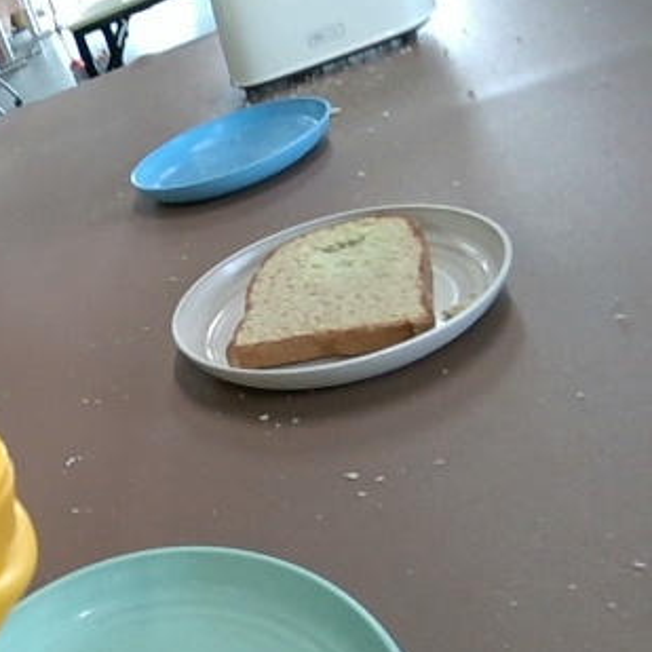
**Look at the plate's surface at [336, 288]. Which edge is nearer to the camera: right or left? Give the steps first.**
Normal (right, down, forward): x=-0.23, y=-0.83, z=-0.51
Result: The right edge.

